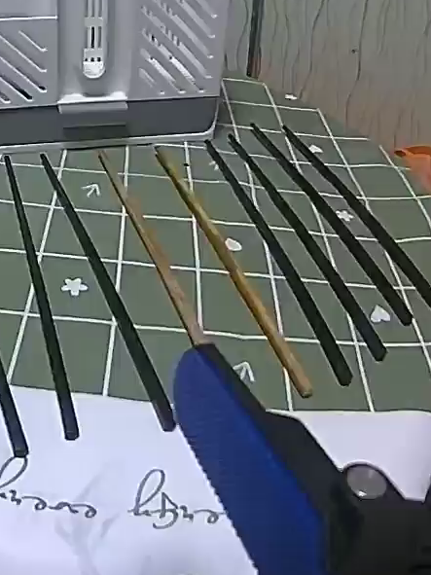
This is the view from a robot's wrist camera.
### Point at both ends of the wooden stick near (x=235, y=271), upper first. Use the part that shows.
(x=155, y=148) and (x=307, y=398)

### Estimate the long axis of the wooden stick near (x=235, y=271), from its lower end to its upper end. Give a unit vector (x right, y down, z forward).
(-0.40, -0.68, 0.62)

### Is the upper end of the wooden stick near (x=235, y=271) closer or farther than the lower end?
Farther

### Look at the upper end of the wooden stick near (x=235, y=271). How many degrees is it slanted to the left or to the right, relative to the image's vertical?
31° to the left

